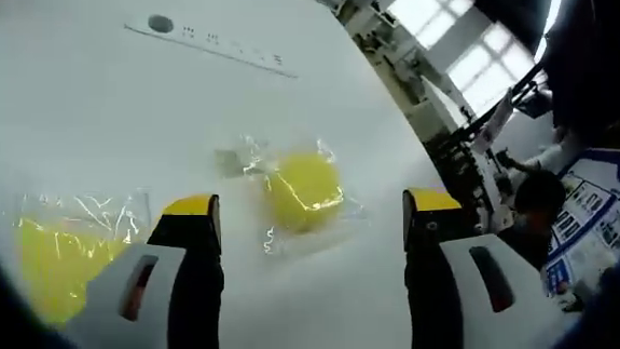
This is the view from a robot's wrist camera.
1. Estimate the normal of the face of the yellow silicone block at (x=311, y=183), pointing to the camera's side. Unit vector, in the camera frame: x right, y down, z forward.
[0.53, -0.43, -0.73]
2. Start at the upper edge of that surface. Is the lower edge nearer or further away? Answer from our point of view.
Nearer
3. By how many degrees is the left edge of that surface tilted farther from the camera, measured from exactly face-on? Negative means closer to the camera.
-36
